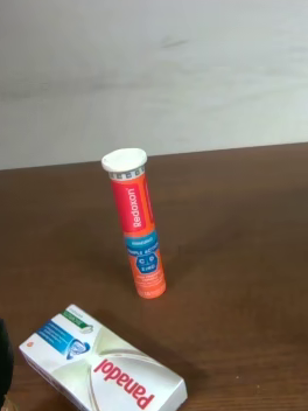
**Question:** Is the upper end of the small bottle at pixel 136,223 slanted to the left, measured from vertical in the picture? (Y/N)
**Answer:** Y

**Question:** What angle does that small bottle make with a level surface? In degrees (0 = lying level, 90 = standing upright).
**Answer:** 86 deg

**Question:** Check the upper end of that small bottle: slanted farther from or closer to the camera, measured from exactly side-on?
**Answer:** closer

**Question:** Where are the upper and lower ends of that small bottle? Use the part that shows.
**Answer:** 121,149 and 152,298

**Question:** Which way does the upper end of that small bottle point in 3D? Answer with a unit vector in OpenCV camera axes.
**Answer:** (-0.14, -0.82, -0.55)

